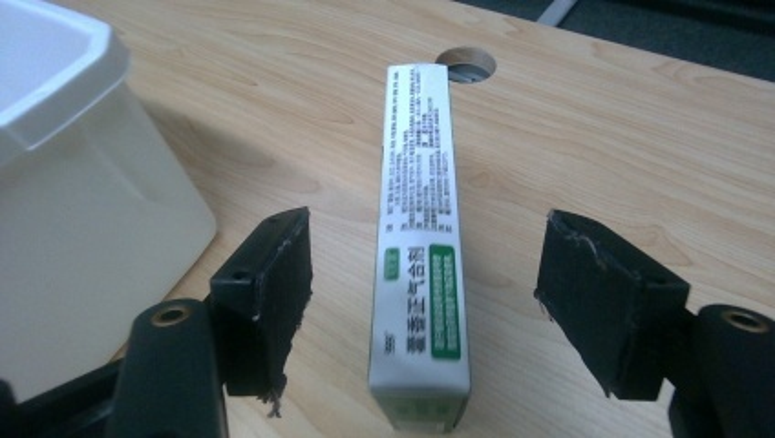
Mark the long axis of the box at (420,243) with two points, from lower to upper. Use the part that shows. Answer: (419,430) and (420,65)
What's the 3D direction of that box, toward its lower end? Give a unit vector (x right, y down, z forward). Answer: (-0.05, 0.84, -0.55)
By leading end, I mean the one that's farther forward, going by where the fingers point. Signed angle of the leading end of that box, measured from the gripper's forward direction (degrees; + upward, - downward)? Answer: 39
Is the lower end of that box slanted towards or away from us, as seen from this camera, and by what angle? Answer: towards by 37 degrees
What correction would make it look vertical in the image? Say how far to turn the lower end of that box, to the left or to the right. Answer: 0 degrees
